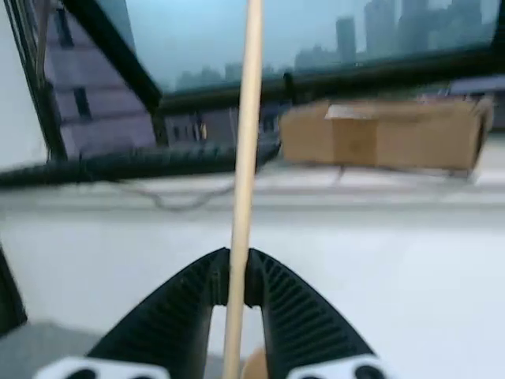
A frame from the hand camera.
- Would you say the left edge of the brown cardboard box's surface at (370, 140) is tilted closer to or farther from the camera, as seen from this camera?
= Farther from the camera
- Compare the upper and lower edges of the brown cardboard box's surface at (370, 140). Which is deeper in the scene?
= The lower edge
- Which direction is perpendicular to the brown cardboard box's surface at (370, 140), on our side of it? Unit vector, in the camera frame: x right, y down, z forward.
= (-0.57, 0.30, -0.77)
